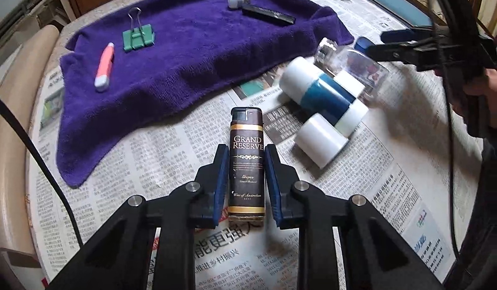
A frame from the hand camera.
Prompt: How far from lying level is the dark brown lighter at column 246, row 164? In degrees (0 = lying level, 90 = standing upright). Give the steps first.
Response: Ends: lower column 244, row 220; upper column 248, row 107
Axis, upper to lower (right, down, forward): x=-0.03, y=0.95, z=-0.32
Up: x=0.05, y=-0.41, z=-0.91
Result: 6 degrees

